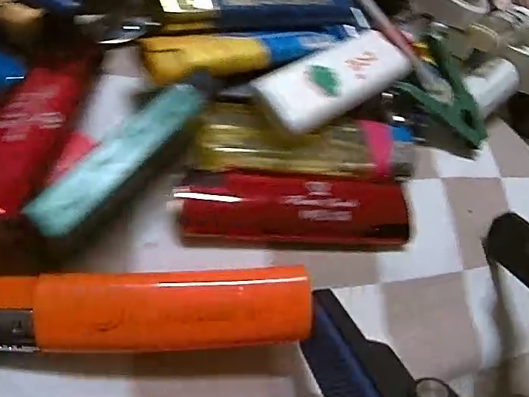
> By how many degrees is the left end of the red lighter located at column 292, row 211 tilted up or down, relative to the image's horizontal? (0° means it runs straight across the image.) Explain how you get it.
Ends: left column 173, row 199; right column 410, row 222
Result: Up by 6 degrees
